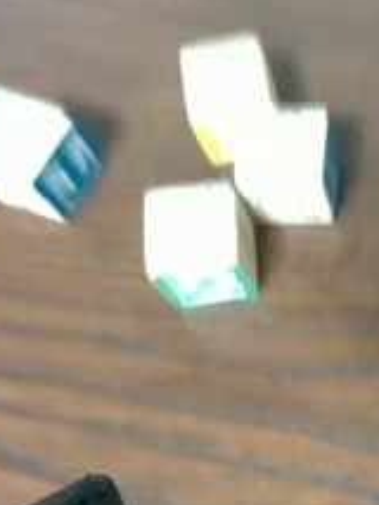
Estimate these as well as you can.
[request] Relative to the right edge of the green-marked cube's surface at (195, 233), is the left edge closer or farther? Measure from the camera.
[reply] farther
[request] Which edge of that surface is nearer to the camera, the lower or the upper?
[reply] the lower edge
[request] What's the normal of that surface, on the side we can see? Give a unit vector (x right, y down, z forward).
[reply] [-0.35, -0.43, -0.83]
